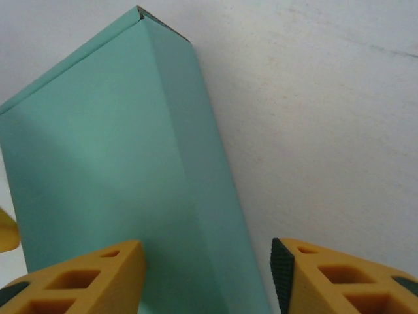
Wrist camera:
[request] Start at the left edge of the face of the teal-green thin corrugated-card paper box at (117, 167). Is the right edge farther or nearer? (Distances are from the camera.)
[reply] Nearer
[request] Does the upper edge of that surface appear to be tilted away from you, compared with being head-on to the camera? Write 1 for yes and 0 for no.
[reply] 0
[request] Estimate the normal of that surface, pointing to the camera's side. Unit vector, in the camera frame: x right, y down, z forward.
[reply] [-0.41, 0.08, -0.91]
